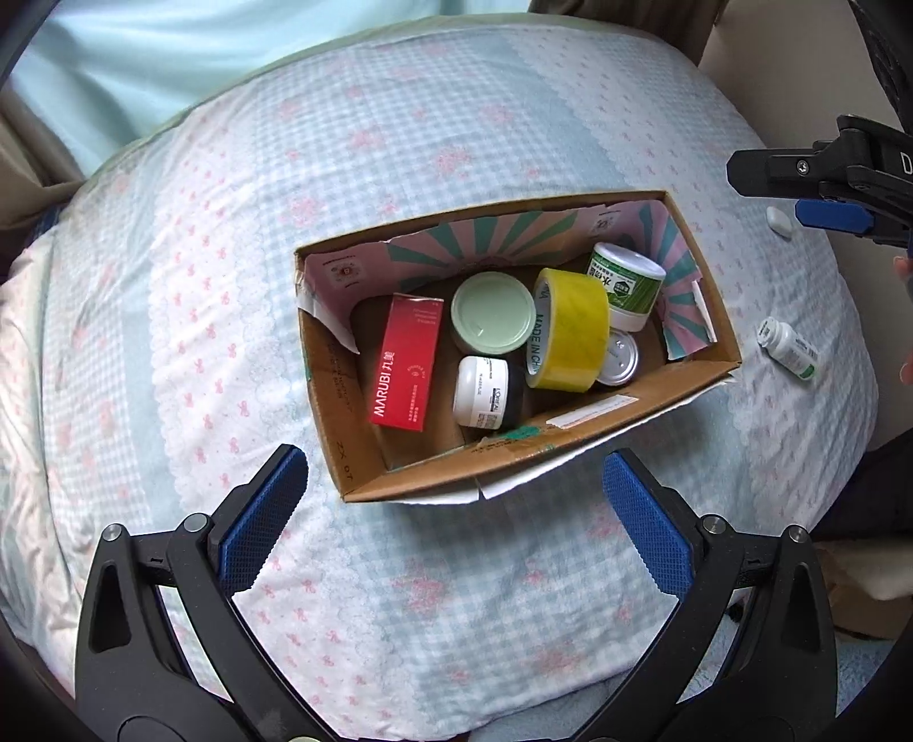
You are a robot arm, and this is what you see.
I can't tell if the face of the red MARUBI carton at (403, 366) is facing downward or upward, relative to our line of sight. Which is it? Upward
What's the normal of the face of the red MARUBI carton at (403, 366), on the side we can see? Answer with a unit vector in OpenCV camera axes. (0.04, -0.16, -0.99)
